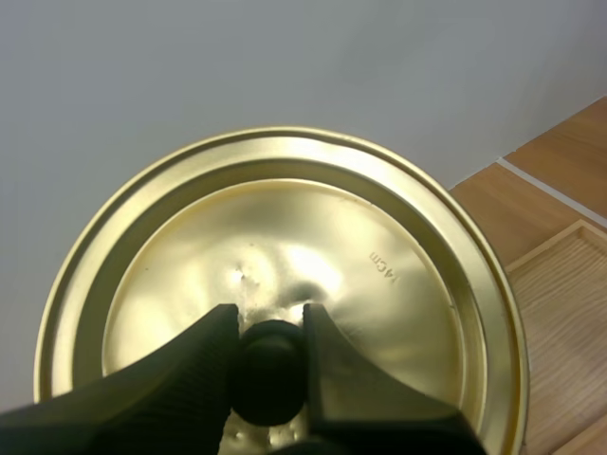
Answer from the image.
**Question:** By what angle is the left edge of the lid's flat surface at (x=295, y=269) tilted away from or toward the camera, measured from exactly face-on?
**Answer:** Away by 5°

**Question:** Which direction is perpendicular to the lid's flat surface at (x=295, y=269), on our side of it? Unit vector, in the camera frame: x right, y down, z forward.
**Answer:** [-0.07, -0.16, -0.98]

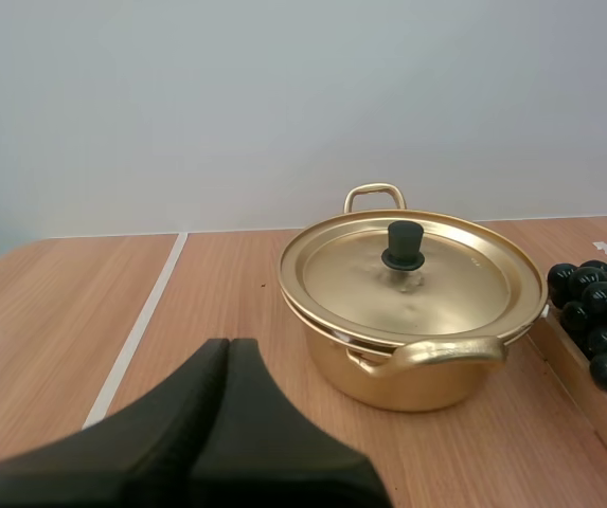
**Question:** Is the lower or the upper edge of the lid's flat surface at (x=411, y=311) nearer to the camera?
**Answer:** Lower

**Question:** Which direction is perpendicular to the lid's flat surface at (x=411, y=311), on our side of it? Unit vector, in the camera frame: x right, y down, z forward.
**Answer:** [-0.04, -0.88, -0.48]

